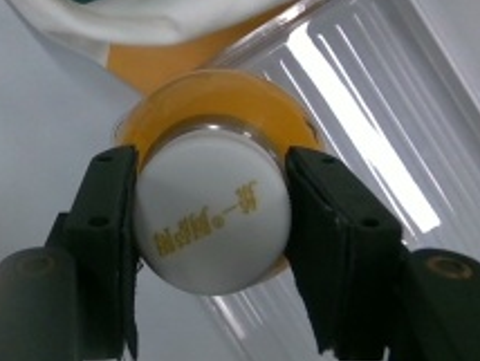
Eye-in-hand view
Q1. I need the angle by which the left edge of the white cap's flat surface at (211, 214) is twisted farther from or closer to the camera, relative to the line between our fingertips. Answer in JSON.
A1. {"direction": "farther", "degrees": 3}

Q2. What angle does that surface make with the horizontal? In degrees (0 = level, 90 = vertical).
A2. 5°

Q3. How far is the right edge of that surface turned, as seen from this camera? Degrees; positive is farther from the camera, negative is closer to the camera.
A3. 3

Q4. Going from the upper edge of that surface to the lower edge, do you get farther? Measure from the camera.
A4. yes

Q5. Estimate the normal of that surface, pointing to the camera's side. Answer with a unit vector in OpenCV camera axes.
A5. (0.11, 0.09, -0.99)

